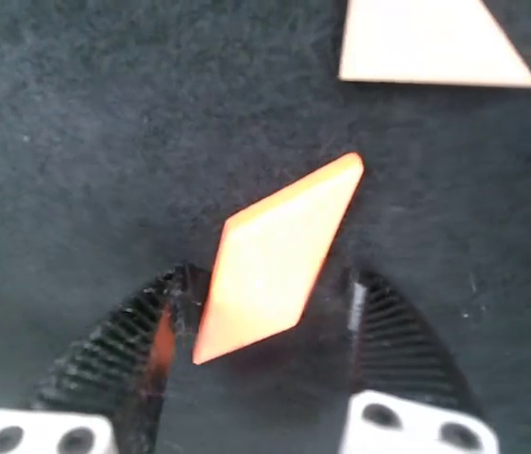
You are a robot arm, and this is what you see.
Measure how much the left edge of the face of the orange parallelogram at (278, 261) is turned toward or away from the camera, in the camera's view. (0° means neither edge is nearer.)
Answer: 1° away from the camera
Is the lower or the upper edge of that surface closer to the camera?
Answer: The upper edge
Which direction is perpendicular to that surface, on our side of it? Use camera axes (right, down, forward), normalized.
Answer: x=-0.04, y=0.50, z=-0.86
